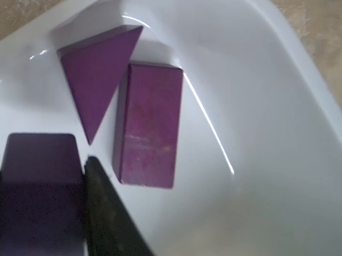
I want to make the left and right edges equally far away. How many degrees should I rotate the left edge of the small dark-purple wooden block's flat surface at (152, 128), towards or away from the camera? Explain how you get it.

Normal (right, down, forward): [0.39, 0.33, -0.86]
Result: Turn it 21° away from the camera.

